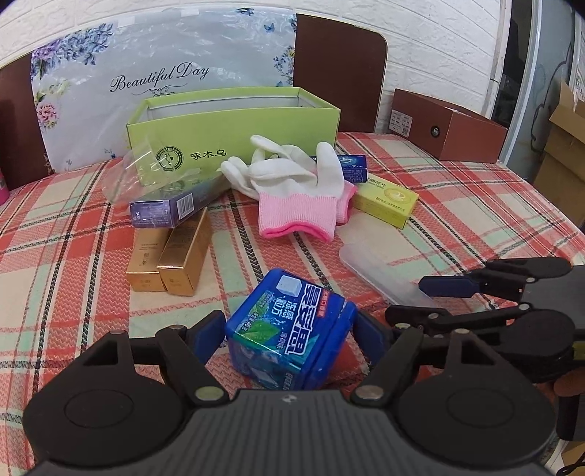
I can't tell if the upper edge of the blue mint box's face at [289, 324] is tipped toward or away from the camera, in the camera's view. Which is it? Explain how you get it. Normal (right, down, forward): x=0.09, y=-0.76, z=-0.65
Result: Away.
